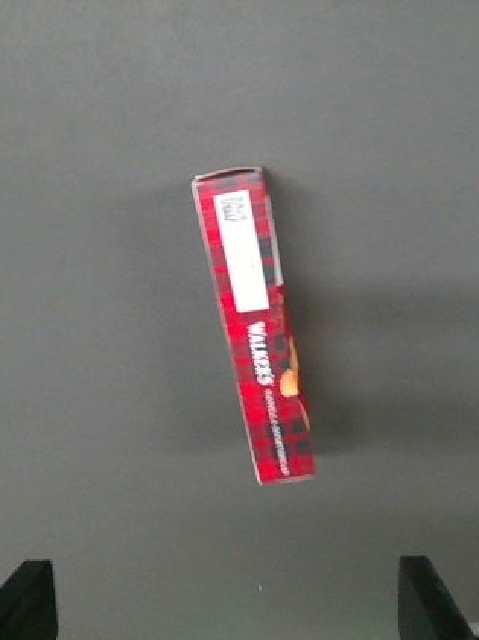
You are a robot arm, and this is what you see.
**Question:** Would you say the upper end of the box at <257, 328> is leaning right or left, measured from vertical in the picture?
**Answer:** left

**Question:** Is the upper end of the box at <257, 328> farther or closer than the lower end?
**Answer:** closer

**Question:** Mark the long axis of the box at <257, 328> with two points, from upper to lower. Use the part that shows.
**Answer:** <226, 170> and <287, 481>

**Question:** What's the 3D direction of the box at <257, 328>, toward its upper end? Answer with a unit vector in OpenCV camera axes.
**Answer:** x=-0.20, y=-0.94, z=-0.27

